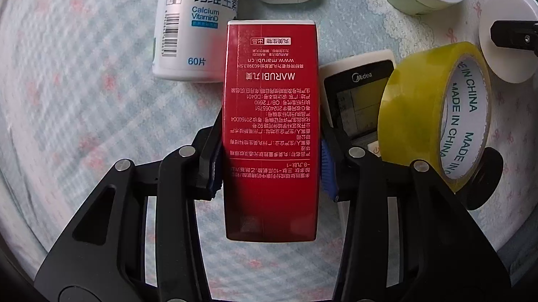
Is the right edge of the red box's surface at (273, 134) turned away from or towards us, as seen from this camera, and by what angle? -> 0°.
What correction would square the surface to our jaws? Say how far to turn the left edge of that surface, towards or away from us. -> Turn it 1° towards us.
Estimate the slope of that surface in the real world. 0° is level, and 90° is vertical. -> 14°.
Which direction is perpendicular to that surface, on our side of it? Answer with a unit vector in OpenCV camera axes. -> (-0.01, 0.16, -0.99)
